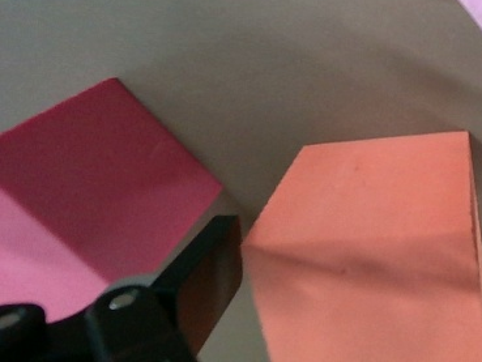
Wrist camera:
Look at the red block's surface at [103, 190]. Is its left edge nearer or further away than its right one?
Nearer.
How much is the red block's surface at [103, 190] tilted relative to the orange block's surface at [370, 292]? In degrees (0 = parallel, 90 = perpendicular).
87 degrees.
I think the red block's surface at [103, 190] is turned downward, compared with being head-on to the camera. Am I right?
No.
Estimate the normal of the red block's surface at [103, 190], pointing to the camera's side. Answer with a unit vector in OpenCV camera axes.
[0.59, -0.49, -0.64]
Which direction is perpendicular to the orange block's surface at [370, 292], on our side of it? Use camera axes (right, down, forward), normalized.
[-0.38, 0.46, -0.80]
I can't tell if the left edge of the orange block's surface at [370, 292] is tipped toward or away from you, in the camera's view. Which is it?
Away.
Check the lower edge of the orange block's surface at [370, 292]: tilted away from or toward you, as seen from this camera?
Away.
